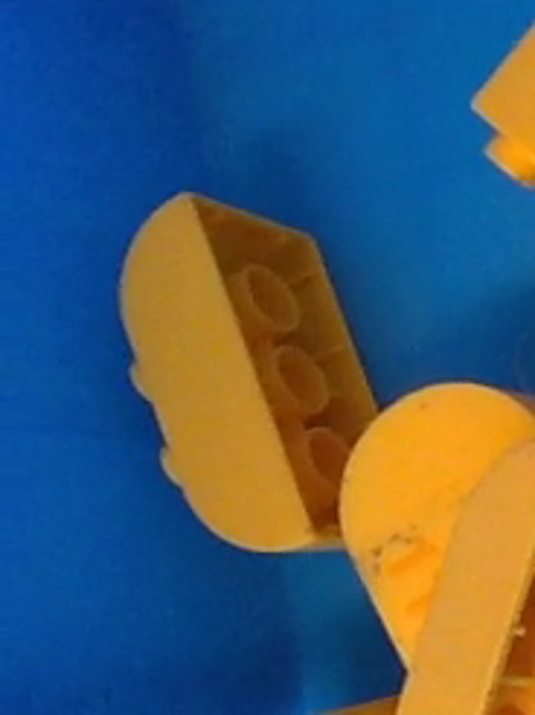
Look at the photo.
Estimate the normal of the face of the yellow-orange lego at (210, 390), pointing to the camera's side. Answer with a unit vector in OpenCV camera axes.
[-0.63, -0.12, -0.77]
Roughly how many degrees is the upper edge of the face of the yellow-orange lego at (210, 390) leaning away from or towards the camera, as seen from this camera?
away from the camera by 7°
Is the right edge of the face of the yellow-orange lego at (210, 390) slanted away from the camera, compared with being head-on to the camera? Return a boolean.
false
